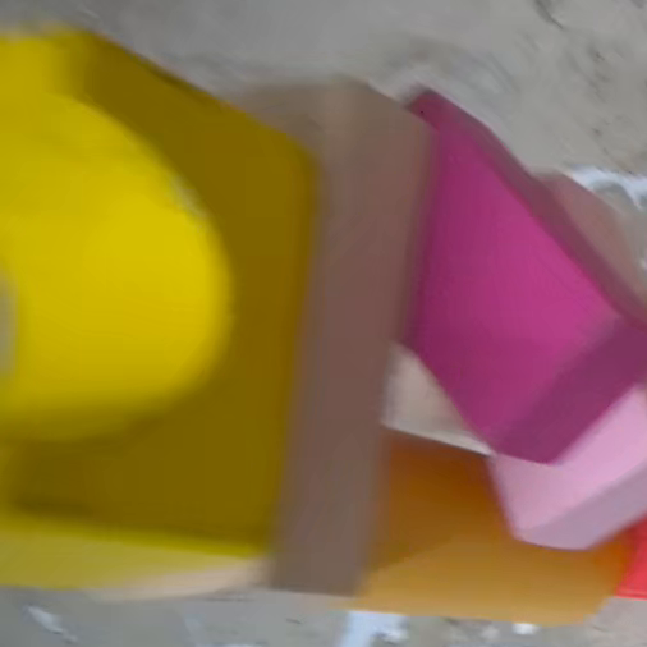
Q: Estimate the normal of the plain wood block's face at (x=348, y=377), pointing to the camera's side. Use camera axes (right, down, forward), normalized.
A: (0.67, -0.09, -0.73)
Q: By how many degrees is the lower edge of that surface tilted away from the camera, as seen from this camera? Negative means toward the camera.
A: -5
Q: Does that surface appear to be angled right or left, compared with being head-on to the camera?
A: Right.
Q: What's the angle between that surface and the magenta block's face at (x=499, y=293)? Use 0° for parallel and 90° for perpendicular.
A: 88°.
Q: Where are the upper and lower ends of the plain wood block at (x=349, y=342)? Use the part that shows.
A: (x=383, y=89) and (x=314, y=597)
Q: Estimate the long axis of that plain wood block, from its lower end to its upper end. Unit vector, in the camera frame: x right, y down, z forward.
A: (0.14, -0.96, 0.25)
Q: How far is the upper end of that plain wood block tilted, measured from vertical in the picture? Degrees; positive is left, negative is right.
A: -8
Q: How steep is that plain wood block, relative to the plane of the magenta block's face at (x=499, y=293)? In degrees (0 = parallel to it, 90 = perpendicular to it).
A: 1°.
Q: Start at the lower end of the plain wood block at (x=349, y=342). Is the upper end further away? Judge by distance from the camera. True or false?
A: True.
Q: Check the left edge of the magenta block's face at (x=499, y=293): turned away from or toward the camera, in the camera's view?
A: Away.
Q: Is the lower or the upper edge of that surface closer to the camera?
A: Lower.
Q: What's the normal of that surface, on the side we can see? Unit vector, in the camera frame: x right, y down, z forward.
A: (-0.74, -0.29, -0.61)
